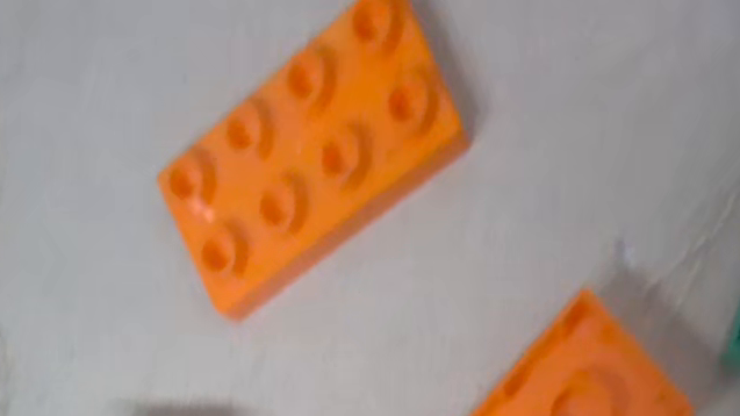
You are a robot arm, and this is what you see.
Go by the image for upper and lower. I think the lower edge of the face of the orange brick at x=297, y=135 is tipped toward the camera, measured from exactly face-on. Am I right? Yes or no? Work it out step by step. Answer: Normal (right, down, forward): x=-0.32, y=-0.28, z=-0.91
Result: Yes.
